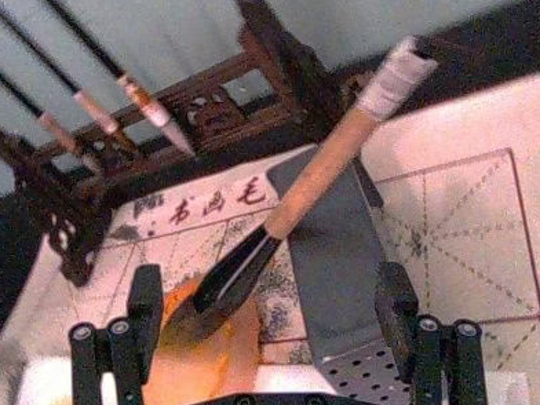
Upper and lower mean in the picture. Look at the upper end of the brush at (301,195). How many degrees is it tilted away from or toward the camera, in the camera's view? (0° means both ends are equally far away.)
toward by 40 degrees
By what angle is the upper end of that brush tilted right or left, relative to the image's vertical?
right by 39 degrees
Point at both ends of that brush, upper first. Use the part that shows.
(427,40) and (170,355)
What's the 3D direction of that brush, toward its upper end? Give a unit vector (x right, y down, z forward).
[0.49, -0.63, -0.60]
